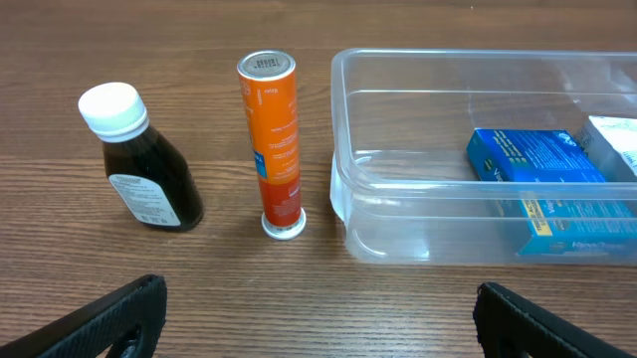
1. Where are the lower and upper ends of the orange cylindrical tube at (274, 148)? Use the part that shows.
(285, 239) and (262, 51)
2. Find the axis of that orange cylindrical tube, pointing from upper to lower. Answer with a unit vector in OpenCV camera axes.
(-0.01, 0.66, 0.75)
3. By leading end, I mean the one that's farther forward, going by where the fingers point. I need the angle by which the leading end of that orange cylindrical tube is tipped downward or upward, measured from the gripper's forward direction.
downward by 67 degrees
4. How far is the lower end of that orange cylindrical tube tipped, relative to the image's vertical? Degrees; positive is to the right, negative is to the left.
7
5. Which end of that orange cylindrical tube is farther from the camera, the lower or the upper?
the lower end
